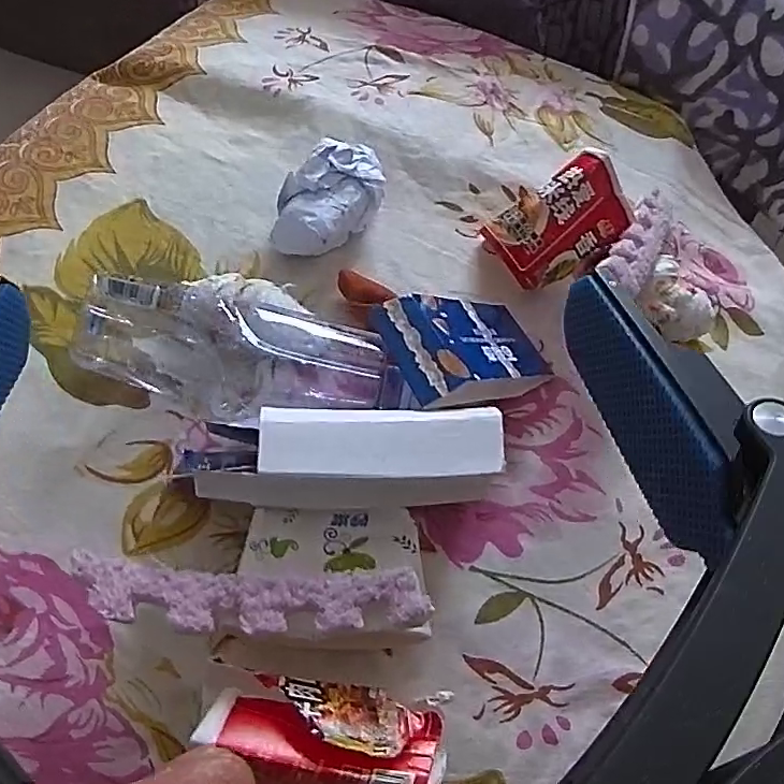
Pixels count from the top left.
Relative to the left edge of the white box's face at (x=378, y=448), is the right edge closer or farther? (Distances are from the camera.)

farther

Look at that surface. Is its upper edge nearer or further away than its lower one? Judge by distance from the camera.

further away

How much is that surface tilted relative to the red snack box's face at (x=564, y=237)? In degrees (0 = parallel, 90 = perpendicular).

44 degrees

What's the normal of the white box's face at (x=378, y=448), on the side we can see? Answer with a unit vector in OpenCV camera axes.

(0.18, -0.41, -0.89)

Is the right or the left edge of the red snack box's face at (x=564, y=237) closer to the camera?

the left edge

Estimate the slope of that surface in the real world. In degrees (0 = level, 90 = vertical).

45 degrees

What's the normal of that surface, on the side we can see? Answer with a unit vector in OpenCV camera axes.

(0.24, 0.33, -0.92)

